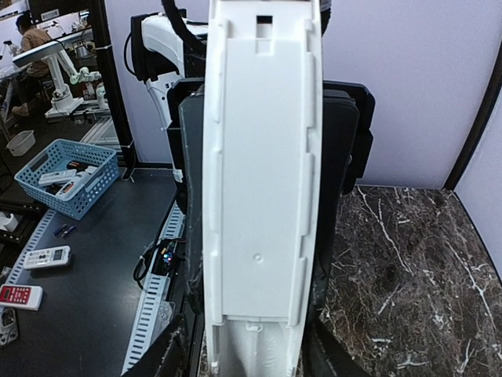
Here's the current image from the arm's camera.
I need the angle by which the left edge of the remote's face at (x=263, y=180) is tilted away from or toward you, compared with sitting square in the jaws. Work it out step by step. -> Normal (right, down, forward): x=-0.01, y=0.10, z=-0.99
Line between the fingertips: x=1.00, y=-0.01, z=0.02
Result: 2° away
